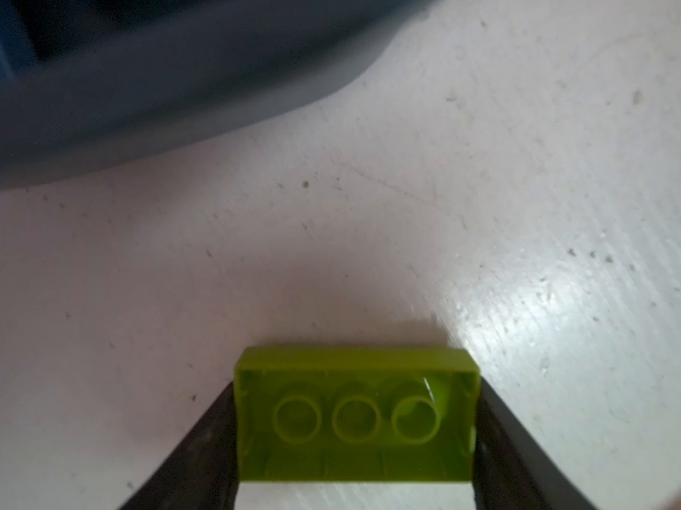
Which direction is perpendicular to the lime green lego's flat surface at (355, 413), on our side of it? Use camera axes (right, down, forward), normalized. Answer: (0.00, 0.24, -0.97)
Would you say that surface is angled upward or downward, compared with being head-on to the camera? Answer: Down.
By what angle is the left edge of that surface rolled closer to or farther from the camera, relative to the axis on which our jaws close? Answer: Closer by 1°.
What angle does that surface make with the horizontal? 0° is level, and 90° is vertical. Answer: 1°.
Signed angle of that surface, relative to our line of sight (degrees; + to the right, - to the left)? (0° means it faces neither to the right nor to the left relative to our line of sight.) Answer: 3
